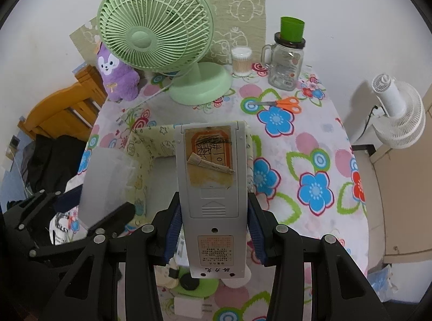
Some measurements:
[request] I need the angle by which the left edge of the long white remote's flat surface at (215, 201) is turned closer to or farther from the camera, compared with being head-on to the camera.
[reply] Farther by 4 degrees.
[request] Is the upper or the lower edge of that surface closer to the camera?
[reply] Upper.
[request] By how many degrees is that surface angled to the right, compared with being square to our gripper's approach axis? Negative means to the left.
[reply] -5
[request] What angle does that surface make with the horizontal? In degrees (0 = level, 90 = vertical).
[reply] 31 degrees.
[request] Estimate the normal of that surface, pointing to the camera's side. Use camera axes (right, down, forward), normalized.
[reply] [-0.07, 0.10, -0.99]
